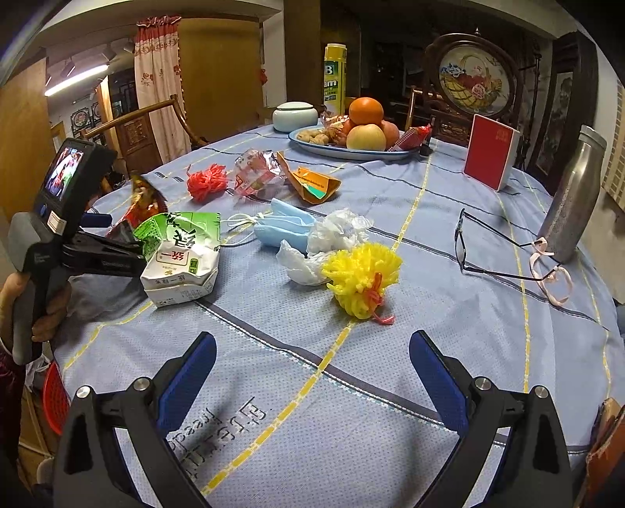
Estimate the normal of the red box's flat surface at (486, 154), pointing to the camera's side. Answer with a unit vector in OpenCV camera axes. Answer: (-0.79, 0.42, -0.45)
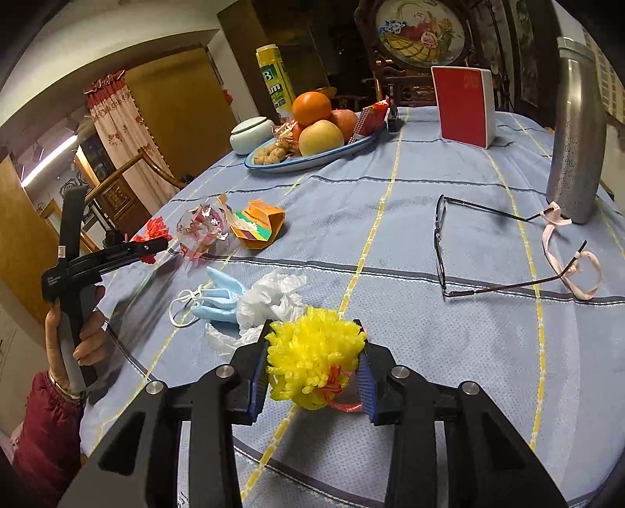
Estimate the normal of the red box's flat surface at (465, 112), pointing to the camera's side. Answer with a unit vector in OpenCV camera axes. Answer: (-0.68, 0.64, -0.36)
